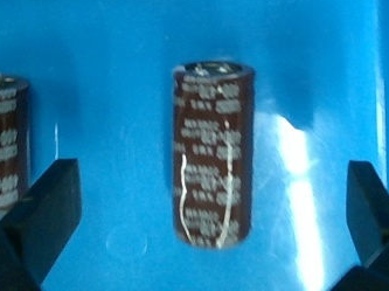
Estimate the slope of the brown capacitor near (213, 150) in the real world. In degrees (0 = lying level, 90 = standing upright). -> 1 deg
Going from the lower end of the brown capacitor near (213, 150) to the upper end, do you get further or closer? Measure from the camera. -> Closer
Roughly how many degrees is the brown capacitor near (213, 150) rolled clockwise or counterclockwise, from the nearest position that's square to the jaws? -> Clockwise by 3 deg
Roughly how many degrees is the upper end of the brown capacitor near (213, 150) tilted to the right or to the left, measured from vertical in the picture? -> To the right by 1 deg
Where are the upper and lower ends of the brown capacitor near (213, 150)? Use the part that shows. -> (215, 61) and (211, 248)
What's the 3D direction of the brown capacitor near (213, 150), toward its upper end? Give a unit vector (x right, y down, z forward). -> (0.00, -0.93, -0.37)
